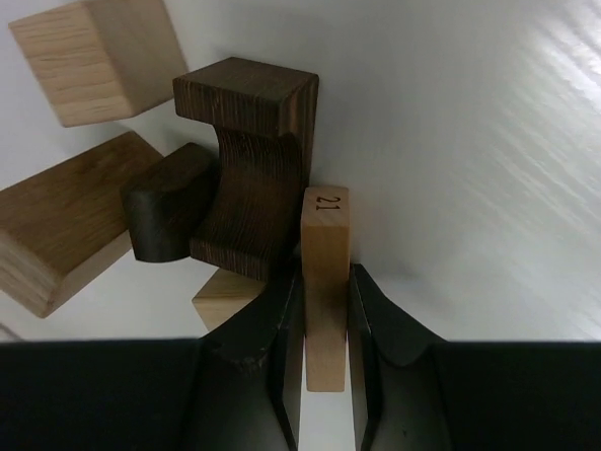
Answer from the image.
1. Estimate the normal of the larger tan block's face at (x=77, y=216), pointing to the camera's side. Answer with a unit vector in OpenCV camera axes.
[0.50, -0.52, -0.70]
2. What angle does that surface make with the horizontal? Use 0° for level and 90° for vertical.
85 degrees
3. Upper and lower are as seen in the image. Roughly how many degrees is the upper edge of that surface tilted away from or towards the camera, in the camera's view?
away by 32 degrees
